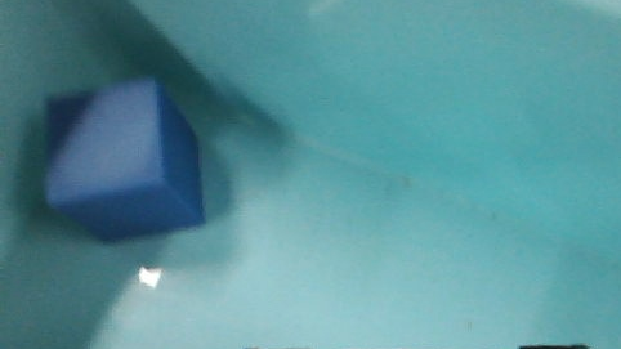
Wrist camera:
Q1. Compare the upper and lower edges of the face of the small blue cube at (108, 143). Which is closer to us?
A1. the lower edge

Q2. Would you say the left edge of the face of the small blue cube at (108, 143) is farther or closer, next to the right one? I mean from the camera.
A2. farther

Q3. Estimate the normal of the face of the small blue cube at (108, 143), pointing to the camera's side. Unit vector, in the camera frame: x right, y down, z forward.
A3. [-0.17, -0.42, -0.89]

